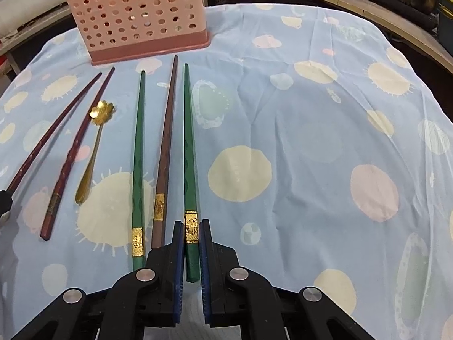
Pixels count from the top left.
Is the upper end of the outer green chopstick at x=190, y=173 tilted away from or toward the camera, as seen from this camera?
Away from the camera.
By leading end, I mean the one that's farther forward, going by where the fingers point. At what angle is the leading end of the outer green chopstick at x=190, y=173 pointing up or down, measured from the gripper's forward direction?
Up by 32°.
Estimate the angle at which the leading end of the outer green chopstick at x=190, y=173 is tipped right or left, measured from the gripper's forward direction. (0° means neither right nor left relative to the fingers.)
Left by 3°.
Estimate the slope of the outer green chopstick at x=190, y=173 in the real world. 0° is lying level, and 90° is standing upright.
7°.
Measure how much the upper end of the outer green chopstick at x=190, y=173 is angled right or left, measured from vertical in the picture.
Left by 2°.
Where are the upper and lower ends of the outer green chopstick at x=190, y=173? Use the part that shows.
x=186, y=64 and x=194, y=282
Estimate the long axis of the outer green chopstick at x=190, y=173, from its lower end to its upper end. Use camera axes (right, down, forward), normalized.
x=-0.13, y=-0.73, z=0.67
